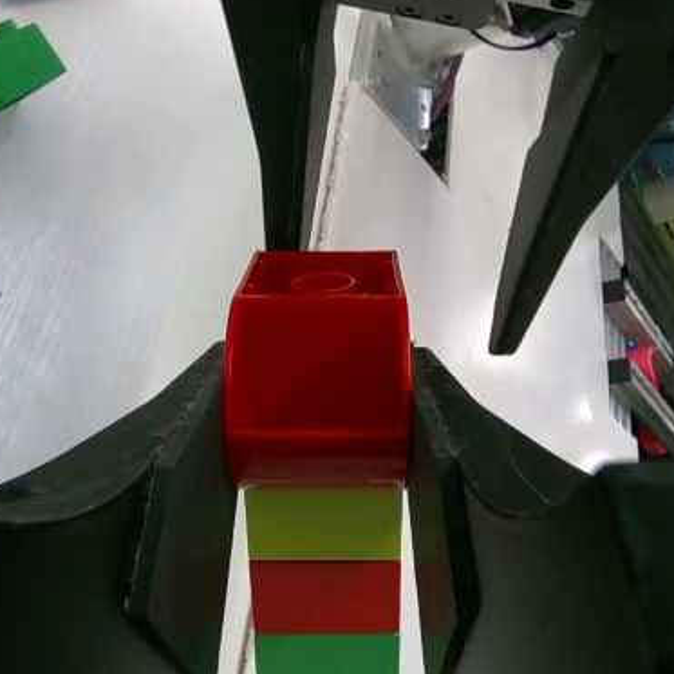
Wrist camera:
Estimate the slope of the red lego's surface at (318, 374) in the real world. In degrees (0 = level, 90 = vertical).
54 degrees
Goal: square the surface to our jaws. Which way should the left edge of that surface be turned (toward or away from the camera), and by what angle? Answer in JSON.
{"turn": "toward", "degrees": 1}
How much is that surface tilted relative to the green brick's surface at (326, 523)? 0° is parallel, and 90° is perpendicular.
43 degrees
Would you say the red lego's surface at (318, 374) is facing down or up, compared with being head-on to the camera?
up
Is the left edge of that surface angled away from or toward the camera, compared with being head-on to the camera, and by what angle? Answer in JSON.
{"direction": "away", "degrees": 4}
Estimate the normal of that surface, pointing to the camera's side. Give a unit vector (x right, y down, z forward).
[-0.04, -0.24, -0.97]
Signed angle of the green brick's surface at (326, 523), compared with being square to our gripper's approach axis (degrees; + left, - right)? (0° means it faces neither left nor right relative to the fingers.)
0
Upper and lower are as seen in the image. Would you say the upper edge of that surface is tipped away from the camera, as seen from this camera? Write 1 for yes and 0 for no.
0
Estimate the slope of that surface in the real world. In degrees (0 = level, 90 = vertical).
64 degrees
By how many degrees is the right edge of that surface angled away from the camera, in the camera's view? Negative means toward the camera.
-2
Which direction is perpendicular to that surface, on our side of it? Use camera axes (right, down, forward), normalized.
[-0.02, 0.49, -0.87]
